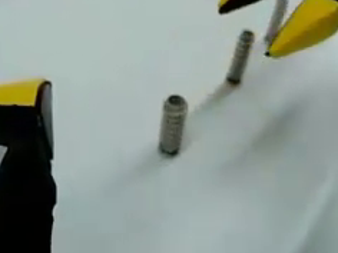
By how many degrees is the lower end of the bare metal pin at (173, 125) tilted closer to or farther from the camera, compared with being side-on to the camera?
51 degrees farther
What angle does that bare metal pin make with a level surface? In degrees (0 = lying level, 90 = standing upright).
88 degrees
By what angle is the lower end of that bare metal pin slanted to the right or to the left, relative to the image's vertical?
9 degrees left
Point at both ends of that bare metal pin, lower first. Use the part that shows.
(168, 154) and (177, 95)
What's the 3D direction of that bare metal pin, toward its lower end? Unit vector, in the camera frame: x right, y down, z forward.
(-0.10, 0.62, 0.78)
